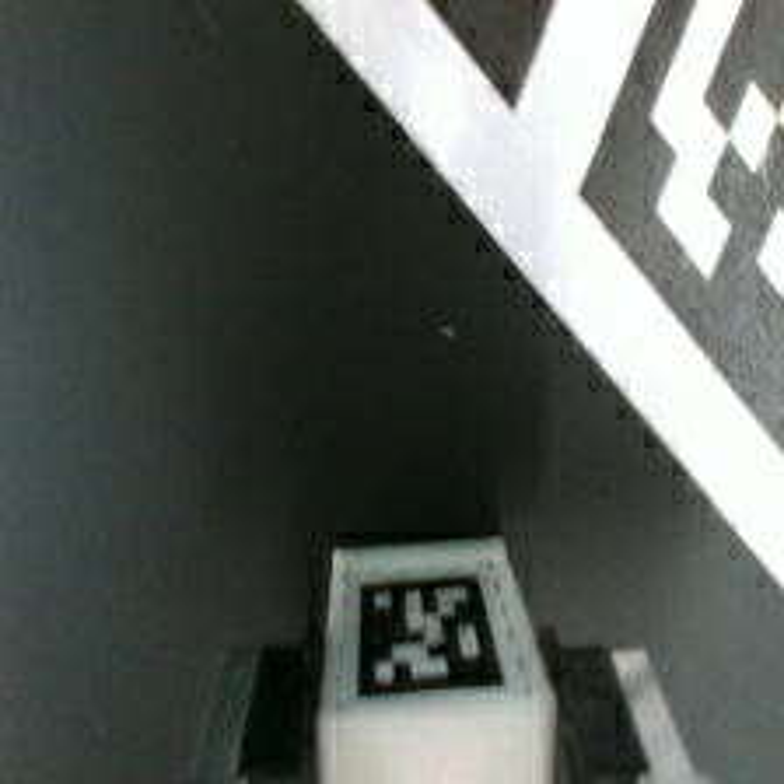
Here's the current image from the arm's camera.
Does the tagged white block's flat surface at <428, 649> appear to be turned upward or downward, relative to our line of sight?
upward
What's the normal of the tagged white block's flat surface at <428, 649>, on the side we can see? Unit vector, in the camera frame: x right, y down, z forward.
x=-0.03, y=-0.95, z=-0.31
